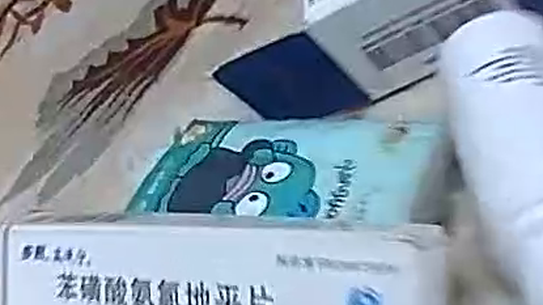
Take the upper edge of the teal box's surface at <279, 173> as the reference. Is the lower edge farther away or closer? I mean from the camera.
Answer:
closer
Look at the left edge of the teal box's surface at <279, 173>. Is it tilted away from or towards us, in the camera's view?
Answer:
away
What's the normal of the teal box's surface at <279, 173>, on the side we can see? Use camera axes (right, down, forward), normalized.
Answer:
(-0.28, -0.74, -0.61)
